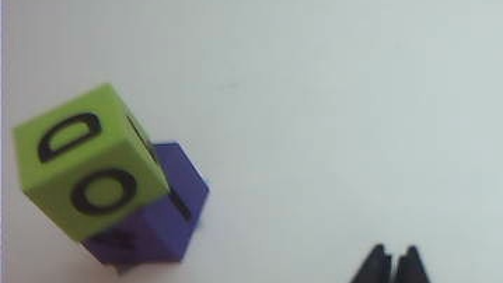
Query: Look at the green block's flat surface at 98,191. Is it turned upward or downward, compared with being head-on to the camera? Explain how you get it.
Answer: Normal (right, down, forward): x=0.29, y=0.63, z=-0.72
Result: Down.
